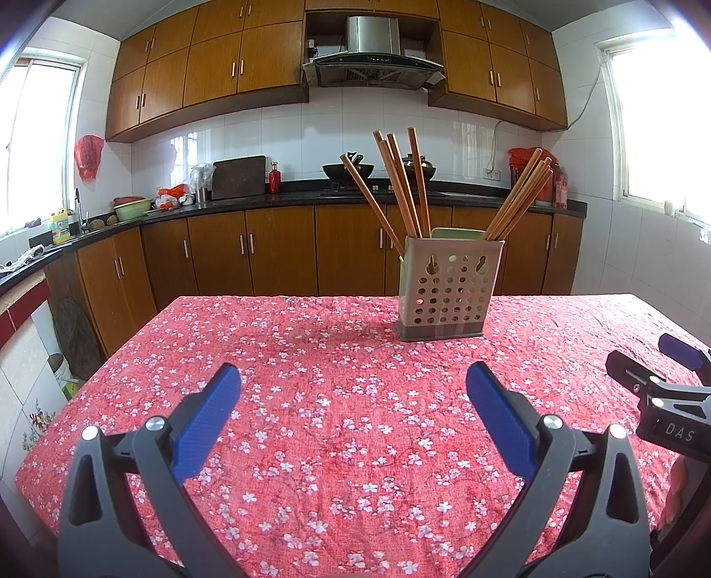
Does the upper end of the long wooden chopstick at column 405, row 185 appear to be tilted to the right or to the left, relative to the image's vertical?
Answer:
left
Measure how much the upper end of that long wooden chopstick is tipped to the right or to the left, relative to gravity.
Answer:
left by 18 deg
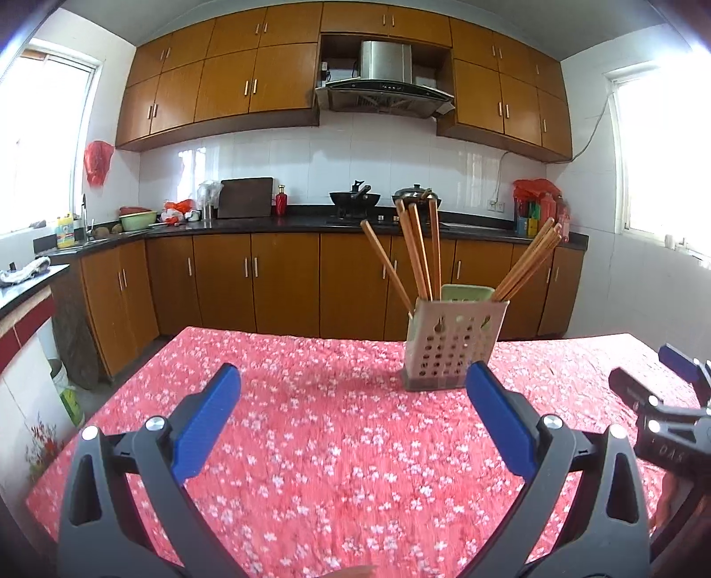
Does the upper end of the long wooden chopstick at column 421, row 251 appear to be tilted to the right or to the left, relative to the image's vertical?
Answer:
left
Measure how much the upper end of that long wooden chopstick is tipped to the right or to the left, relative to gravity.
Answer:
left by 16 deg
